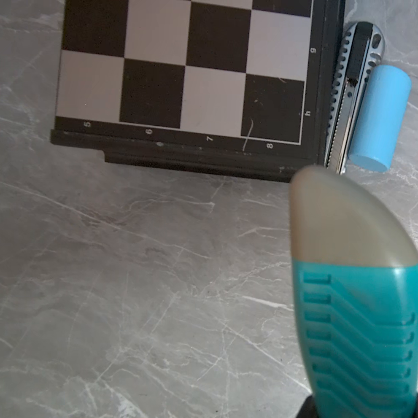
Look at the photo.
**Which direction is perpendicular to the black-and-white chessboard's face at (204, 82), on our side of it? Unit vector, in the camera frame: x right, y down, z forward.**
x=-0.45, y=-0.12, z=-0.89

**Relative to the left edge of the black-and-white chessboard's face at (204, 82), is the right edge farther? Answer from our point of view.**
nope

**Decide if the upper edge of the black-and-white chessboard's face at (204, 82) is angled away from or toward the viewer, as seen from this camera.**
away

